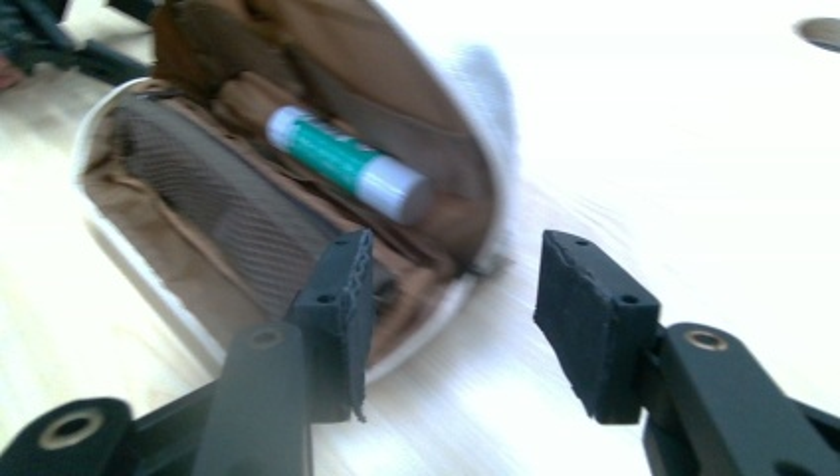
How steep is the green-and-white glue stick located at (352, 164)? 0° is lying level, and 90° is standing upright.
9 deg

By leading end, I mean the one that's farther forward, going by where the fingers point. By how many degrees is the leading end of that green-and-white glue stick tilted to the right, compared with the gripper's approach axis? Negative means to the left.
-44

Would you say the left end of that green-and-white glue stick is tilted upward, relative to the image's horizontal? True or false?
true

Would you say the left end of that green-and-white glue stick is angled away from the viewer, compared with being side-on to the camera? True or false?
true

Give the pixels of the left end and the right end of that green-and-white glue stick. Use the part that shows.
(272, 114) and (426, 211)

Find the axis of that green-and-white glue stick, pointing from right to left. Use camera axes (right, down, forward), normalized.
[-0.67, -0.46, 0.58]

